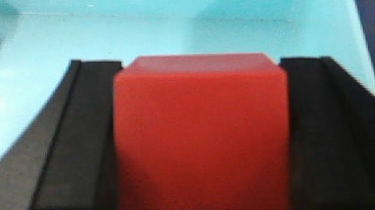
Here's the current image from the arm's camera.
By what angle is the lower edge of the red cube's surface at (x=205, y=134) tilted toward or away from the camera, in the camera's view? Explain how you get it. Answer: Normal (right, down, forward): (0.05, 0.39, -0.92)
Result: 26 deg away.
